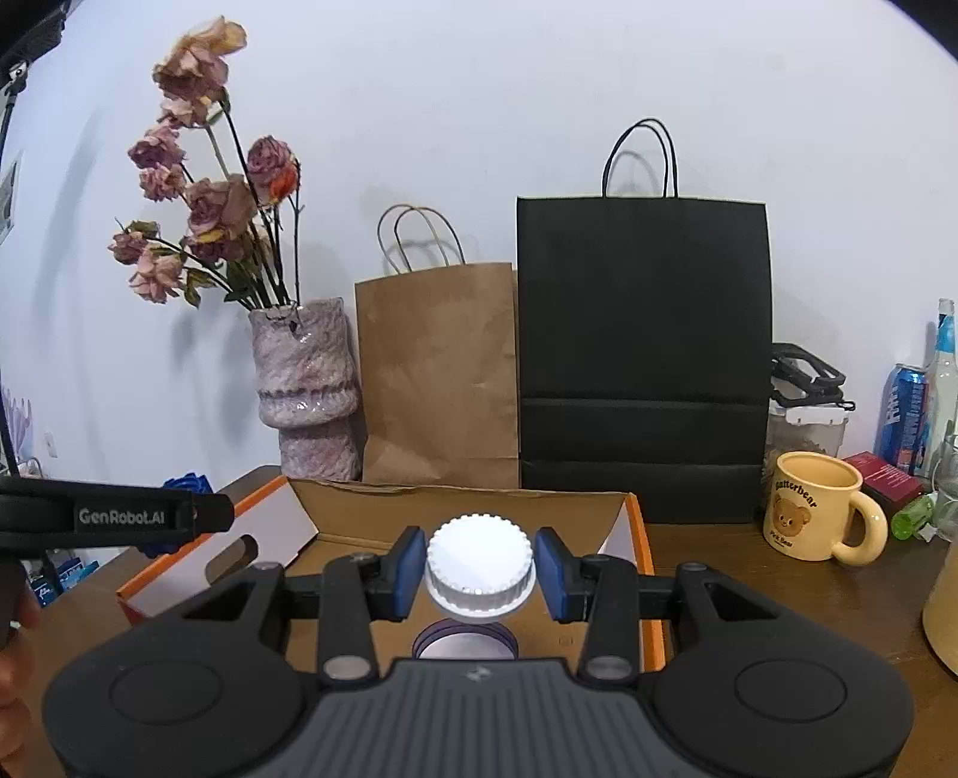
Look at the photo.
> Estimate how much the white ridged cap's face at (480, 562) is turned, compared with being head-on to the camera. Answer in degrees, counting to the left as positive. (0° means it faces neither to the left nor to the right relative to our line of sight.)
1
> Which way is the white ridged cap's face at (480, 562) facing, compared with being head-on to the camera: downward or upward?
Up
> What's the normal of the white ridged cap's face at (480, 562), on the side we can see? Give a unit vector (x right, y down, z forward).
[-0.02, -0.87, -0.49]
